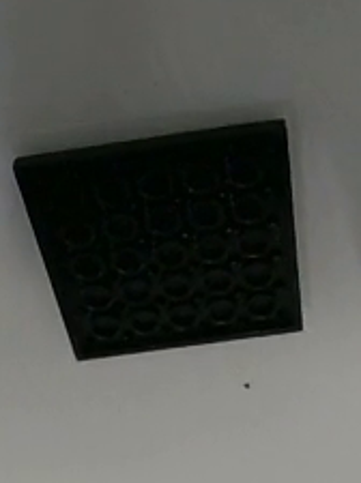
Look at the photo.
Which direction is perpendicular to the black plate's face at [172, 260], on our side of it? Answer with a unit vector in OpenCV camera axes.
x=0.03, y=0.61, z=-0.79
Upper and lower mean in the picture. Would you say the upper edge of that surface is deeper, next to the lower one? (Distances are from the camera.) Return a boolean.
false
